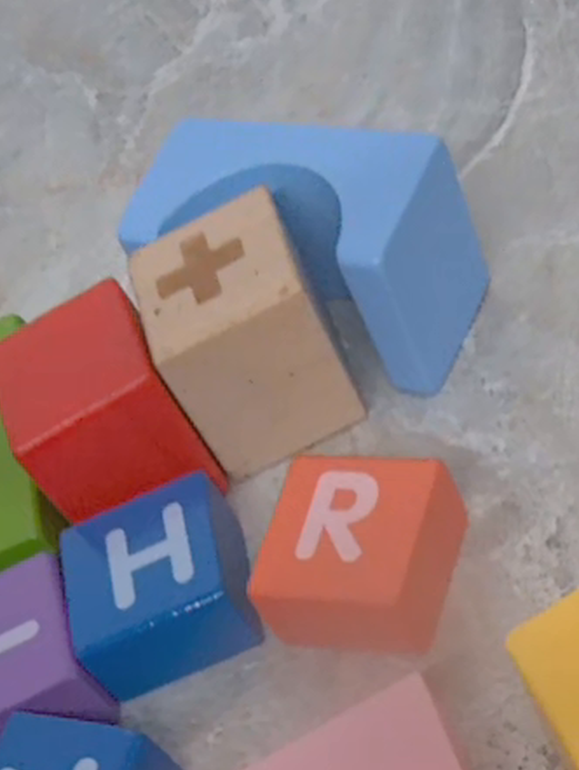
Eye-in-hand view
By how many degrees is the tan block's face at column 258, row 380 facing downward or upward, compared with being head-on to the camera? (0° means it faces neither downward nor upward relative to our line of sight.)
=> down by 35 degrees
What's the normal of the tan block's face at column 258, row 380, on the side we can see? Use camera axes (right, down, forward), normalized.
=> x=0.18, y=0.57, z=-0.80
